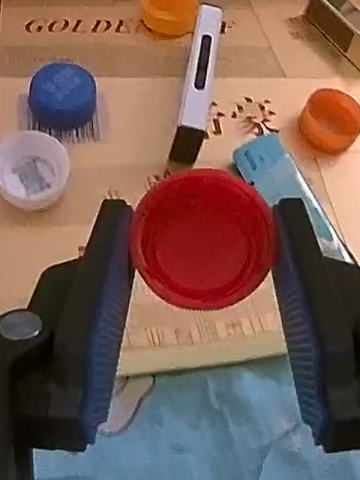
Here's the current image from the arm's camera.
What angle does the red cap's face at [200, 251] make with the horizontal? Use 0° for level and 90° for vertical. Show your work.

Normal (right, down, forward): [-0.01, -0.05, -1.00]
Up: [0.15, -0.48, -0.86]
Result: 28°

